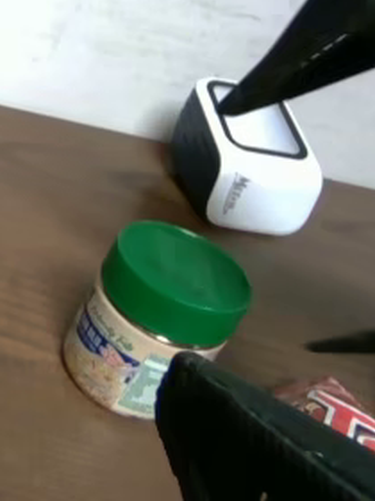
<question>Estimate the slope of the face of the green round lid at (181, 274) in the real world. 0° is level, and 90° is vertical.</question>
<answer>2 degrees</answer>
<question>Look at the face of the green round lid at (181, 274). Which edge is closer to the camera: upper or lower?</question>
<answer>lower</answer>
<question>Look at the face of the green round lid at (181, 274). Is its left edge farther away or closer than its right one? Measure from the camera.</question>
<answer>closer</answer>
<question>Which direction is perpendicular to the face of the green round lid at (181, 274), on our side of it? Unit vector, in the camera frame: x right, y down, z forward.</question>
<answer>(0.43, -0.75, -0.51)</answer>
